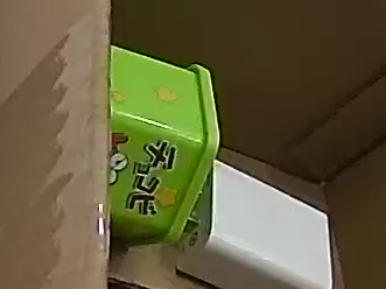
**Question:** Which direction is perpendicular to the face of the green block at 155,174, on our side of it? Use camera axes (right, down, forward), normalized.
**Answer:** [0.28, 0.35, -0.90]

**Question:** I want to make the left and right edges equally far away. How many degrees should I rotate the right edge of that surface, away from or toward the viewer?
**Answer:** turn it 15° toward the viewer

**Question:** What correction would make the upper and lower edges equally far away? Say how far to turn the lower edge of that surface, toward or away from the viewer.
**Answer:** turn it 23° toward the viewer

